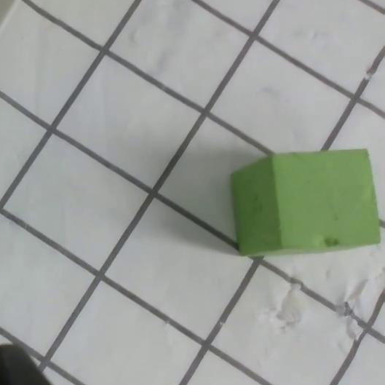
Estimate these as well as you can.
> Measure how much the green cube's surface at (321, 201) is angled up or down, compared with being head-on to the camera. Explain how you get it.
Normal (right, down, forward): x=0.34, y=-0.19, z=-0.92
Result: Up by 12 degrees
